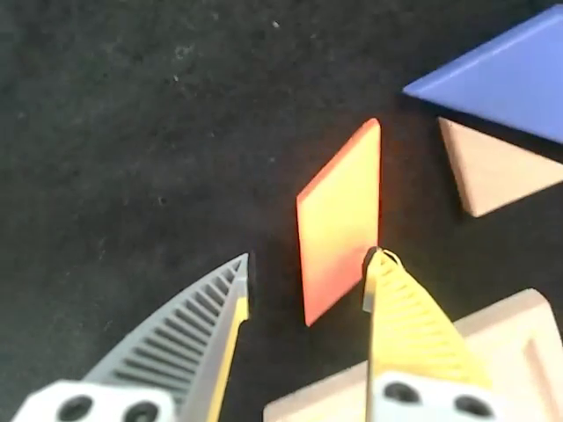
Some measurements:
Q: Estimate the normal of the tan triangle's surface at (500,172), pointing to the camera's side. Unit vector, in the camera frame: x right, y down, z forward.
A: (0.02, 0.39, -0.92)
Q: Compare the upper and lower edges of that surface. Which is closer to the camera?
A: the upper edge
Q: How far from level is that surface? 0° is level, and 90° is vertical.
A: 4°
